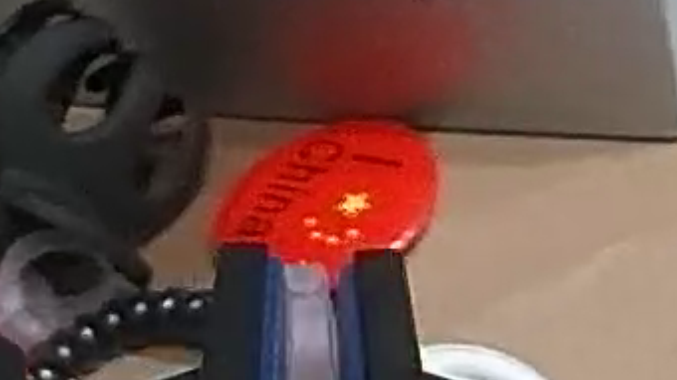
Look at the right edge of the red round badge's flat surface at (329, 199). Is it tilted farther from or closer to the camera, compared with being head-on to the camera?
closer
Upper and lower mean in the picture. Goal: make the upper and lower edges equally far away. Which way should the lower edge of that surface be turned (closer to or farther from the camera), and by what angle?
turn it farther from the camera by 47°
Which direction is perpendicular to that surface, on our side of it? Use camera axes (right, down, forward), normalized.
[-0.32, -0.70, -0.64]
